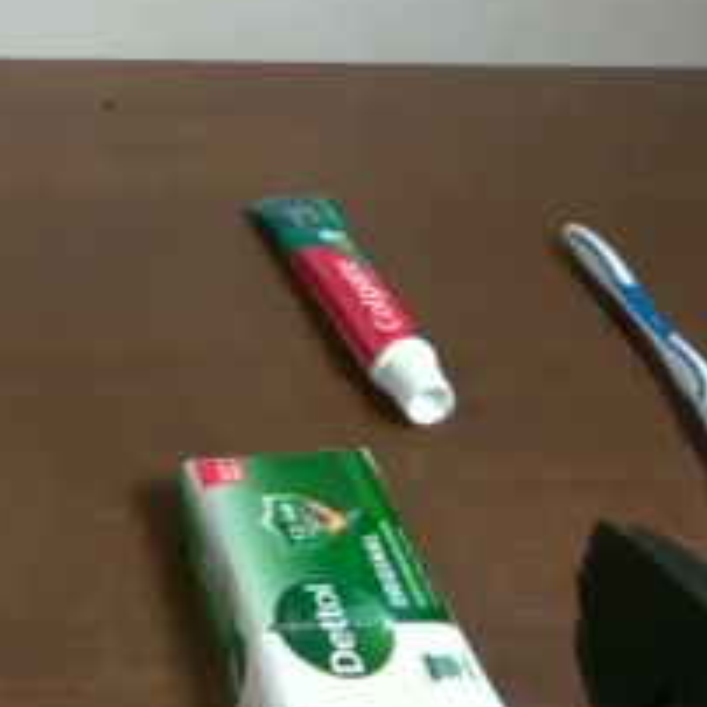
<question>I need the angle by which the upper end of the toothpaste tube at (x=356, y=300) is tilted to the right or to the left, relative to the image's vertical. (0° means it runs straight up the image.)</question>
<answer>To the left by 35°.</answer>
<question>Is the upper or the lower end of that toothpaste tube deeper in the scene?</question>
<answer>The upper end.</answer>
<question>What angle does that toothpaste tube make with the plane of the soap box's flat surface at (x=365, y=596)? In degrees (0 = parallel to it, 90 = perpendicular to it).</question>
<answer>3°.</answer>
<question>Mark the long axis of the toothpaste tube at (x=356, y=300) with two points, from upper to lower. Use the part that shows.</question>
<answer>(x=278, y=187) and (x=439, y=420)</answer>
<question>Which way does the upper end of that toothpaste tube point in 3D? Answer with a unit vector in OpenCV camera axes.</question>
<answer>[-0.34, -0.57, 0.75]</answer>
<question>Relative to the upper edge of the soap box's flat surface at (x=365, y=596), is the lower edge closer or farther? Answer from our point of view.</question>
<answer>Closer.</answer>
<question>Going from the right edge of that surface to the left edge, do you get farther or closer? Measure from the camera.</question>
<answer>Closer.</answer>
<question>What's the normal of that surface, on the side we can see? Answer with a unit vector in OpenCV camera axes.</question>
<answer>[0.20, -0.79, -0.58]</answer>
